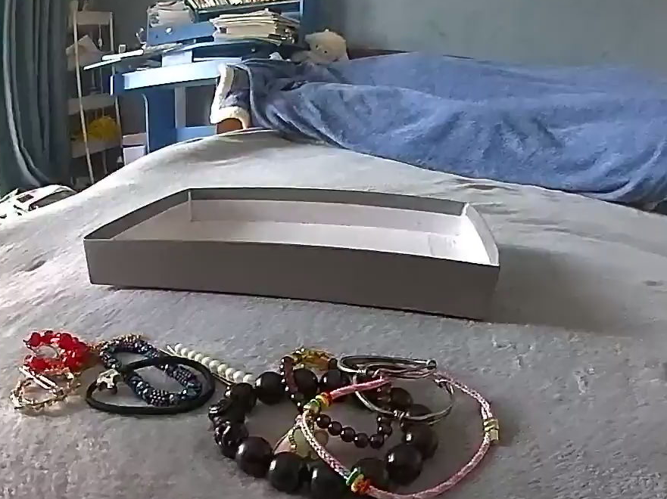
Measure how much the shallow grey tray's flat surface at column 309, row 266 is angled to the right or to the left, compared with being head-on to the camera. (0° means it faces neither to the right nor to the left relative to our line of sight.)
Left by 15 degrees.

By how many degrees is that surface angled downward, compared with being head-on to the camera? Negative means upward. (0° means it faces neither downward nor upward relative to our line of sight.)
22

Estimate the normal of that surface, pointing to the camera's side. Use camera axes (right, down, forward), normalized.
x=-0.19, y=0.33, z=-0.92

